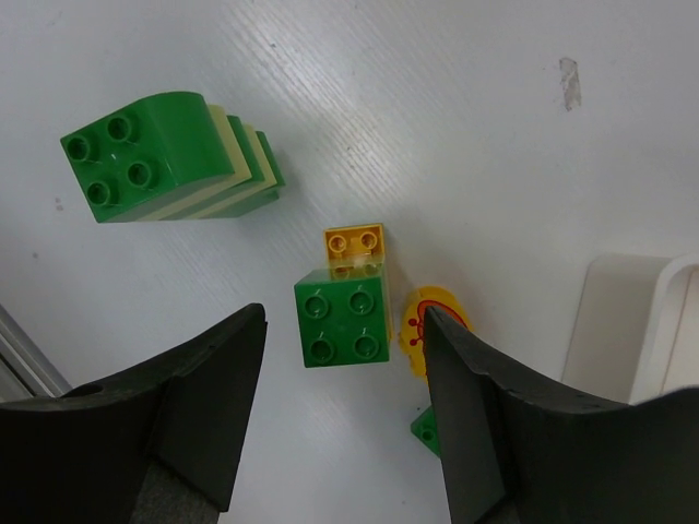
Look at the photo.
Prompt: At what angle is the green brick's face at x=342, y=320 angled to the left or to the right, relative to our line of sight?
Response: to the left by 6°

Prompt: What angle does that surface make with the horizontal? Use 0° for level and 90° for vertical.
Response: 1°

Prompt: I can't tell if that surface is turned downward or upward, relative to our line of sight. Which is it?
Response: downward

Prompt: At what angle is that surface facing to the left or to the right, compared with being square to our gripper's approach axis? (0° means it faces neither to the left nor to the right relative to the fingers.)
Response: to the left by 5°

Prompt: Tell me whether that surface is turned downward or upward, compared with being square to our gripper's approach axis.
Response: upward

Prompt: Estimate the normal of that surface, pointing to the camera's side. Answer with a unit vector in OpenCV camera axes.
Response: (-0.09, 0.10, -0.99)

